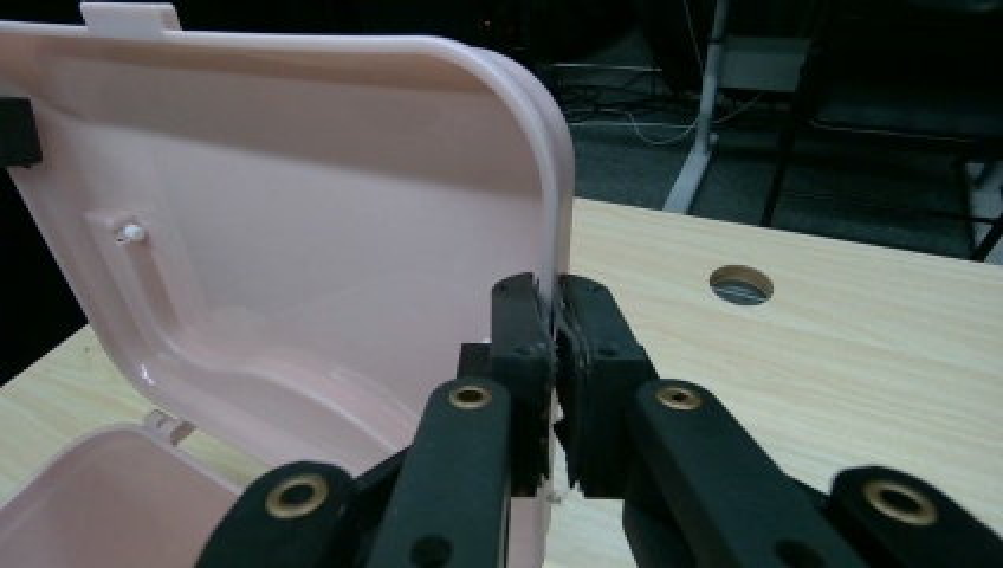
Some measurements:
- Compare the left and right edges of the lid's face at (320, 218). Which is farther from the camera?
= Left.
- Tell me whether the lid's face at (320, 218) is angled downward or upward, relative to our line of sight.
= Down.
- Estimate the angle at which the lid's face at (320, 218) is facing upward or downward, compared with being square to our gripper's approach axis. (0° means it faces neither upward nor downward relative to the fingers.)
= 9° down.
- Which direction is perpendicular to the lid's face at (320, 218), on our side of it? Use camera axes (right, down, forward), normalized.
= x=-0.45, y=0.40, z=-0.80
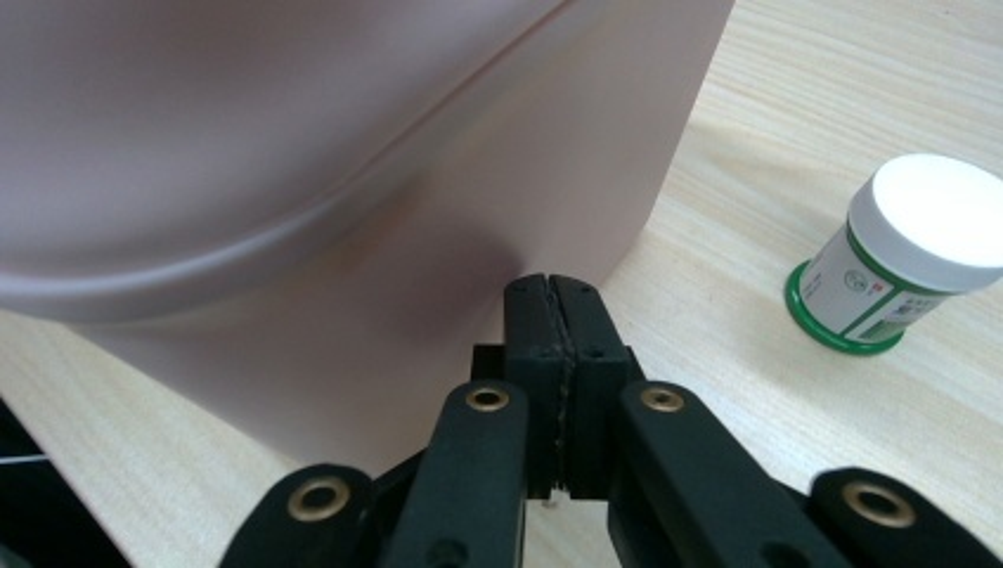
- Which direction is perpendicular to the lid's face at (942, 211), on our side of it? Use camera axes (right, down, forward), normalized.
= x=-0.02, y=-0.52, z=-0.85
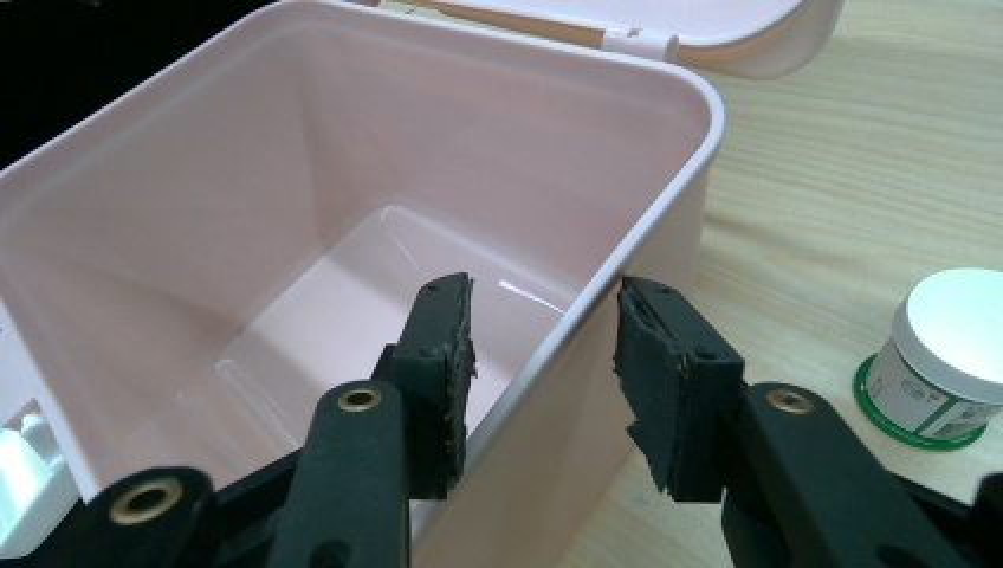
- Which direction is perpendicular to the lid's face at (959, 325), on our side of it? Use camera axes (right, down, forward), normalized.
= x=-0.22, y=-0.57, z=-0.79
